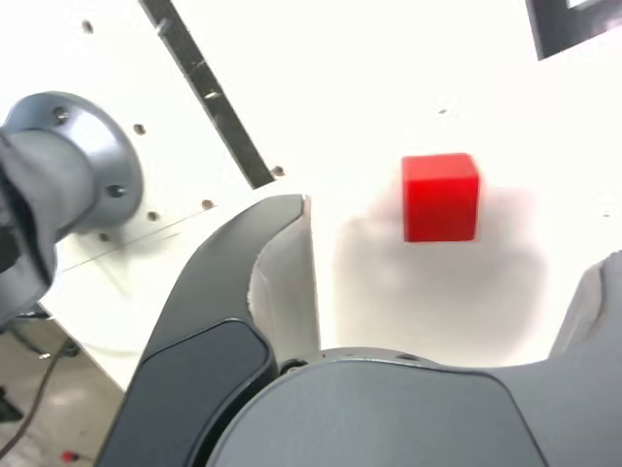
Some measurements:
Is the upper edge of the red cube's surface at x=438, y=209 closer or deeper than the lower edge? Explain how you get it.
Normal (right, down, forward): (-0.15, 0.48, -0.86)
Result: Closer.
